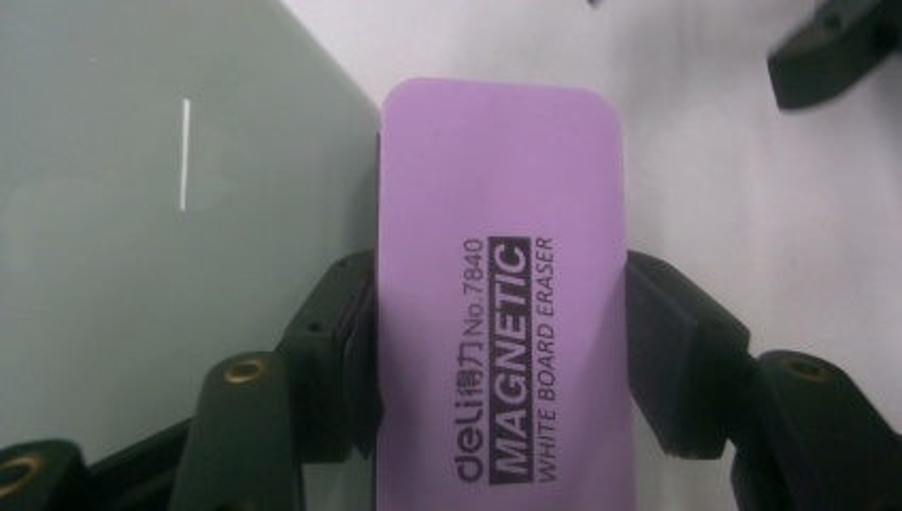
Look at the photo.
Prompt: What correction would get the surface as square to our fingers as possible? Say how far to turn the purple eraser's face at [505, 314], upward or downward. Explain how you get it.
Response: Normal (right, down, forward): [0.10, -0.16, -0.98]
Fingers: [0.00, -0.30, 0.95]
Result: Turn it 26° down.

